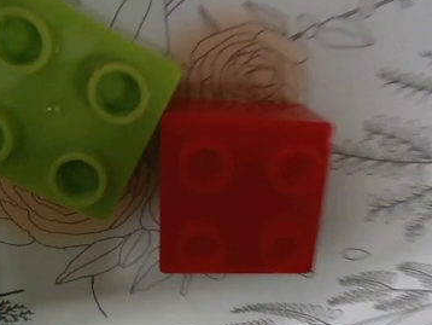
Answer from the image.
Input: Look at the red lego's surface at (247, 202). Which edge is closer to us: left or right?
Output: Left
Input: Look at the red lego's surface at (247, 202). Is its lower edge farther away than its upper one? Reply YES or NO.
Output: YES
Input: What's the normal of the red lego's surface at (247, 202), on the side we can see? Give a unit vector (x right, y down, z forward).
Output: (0.10, 0.28, -0.96)
